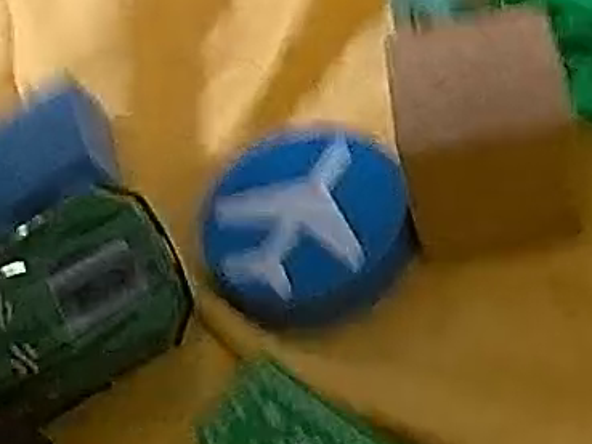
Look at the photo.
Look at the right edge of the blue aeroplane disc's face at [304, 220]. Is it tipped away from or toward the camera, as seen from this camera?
Toward.
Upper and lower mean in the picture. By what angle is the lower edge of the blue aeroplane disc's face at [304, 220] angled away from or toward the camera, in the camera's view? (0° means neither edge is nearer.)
Toward by 39 degrees.
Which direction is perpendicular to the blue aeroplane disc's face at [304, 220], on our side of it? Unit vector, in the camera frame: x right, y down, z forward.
(-0.24, -0.62, -0.75)
